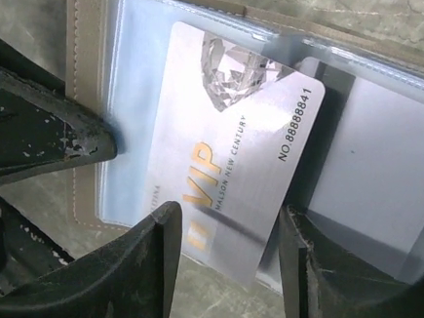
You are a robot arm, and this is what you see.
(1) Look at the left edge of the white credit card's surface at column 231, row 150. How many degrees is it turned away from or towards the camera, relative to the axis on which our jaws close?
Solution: Away by 25 deg
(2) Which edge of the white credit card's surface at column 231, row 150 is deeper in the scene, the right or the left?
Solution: Left
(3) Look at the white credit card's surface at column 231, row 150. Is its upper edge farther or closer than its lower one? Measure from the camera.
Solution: Closer
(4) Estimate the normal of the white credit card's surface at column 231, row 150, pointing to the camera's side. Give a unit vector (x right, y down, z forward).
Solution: x=-0.49, y=0.31, z=-0.81
